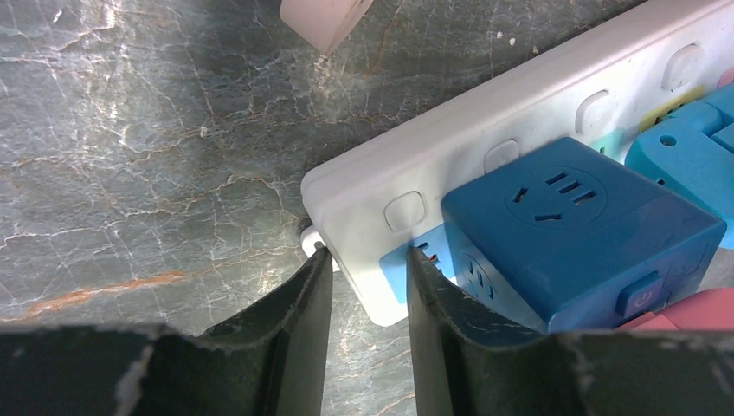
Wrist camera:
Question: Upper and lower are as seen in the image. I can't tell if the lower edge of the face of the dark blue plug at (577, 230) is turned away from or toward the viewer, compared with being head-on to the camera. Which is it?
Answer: toward

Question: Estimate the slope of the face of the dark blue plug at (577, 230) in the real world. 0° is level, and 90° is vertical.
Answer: 89 degrees

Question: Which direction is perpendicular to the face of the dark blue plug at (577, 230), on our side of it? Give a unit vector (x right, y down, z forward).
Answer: x=-0.29, y=-0.70, z=-0.65

